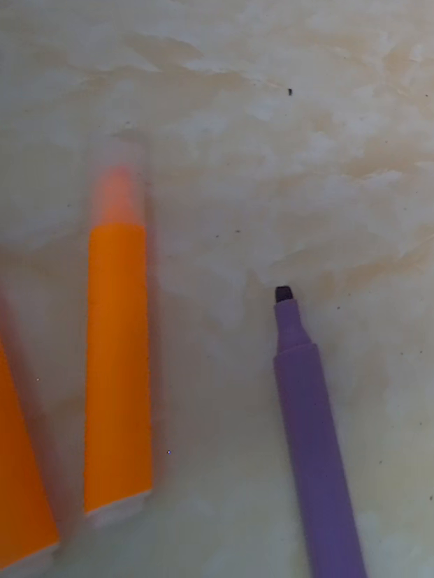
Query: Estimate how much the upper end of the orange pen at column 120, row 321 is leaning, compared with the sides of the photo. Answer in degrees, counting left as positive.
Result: 1
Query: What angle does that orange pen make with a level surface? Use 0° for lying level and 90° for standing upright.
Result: 2 degrees
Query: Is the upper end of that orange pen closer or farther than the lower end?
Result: farther
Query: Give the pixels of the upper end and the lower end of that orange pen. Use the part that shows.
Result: column 118, row 142 and column 122, row 518
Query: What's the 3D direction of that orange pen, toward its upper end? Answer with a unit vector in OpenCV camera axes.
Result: x=-0.13, y=-0.94, z=0.32
